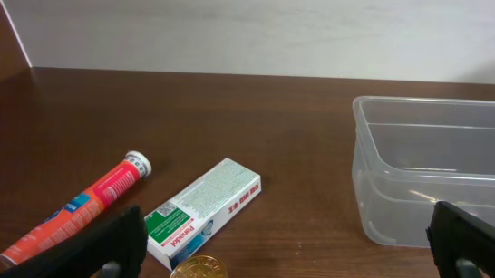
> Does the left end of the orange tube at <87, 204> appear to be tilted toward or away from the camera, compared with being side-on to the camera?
Toward.
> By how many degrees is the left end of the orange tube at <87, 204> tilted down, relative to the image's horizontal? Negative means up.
38
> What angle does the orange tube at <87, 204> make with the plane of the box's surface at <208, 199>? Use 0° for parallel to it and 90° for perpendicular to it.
1 deg.
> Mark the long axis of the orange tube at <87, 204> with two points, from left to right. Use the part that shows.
<9, 265> and <145, 158>
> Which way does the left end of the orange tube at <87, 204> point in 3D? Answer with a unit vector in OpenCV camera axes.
[-0.47, 0.54, -0.70]
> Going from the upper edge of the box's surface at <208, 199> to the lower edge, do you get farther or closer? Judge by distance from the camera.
Closer.
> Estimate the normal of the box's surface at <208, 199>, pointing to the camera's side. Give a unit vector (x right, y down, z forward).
[-0.03, -0.82, -0.58]
